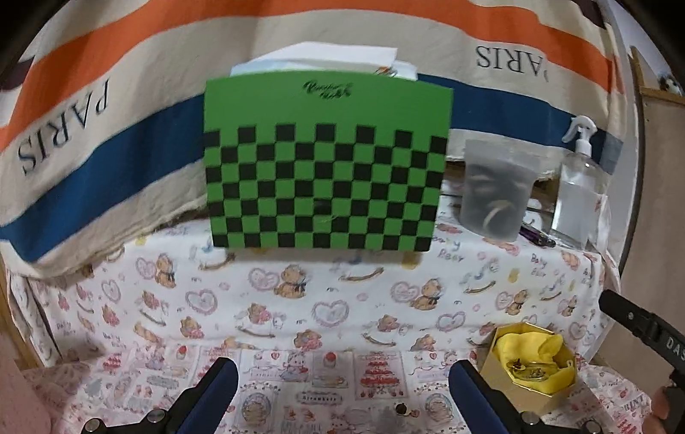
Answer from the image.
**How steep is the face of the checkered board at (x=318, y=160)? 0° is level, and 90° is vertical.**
86°

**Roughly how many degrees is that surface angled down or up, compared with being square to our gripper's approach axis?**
17° down

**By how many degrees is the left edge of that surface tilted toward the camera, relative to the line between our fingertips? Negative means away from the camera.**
3

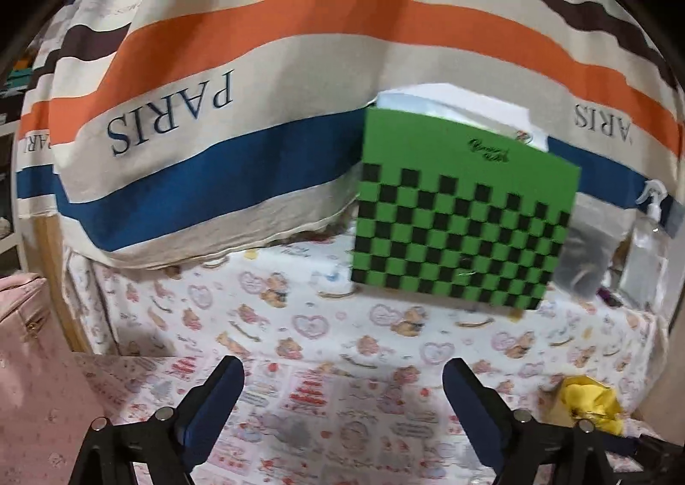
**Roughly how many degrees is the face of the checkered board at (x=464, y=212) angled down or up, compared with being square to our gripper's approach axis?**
14° down

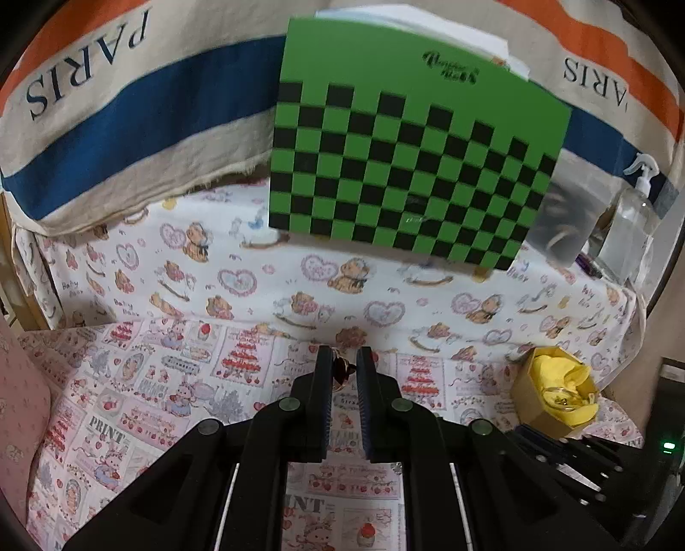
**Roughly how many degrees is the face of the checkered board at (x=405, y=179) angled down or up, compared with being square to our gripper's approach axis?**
24° down

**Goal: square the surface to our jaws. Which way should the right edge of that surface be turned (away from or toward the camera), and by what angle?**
turn it 4° away from the camera

